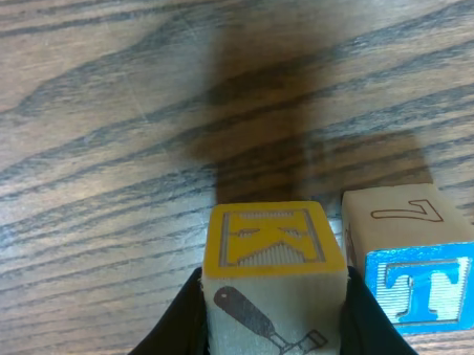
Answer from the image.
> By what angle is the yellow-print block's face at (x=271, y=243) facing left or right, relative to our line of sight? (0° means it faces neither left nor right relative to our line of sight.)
left by 2 deg
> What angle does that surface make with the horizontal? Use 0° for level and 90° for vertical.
88 deg
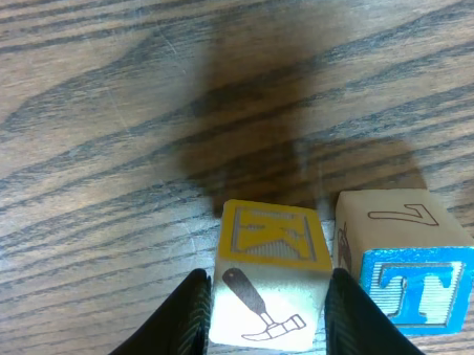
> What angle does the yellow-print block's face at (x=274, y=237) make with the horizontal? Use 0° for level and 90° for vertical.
85 deg
